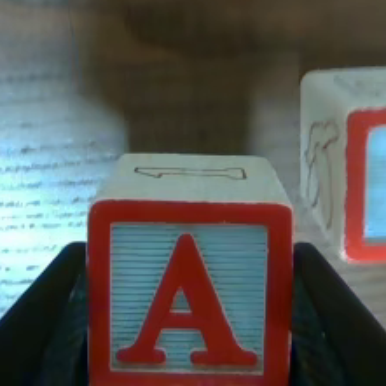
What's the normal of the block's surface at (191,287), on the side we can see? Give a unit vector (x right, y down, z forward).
x=0.01, y=0.10, z=-1.00
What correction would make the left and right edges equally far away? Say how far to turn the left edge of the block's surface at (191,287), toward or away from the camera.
0°
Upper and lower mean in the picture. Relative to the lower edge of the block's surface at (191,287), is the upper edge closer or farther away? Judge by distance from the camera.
closer
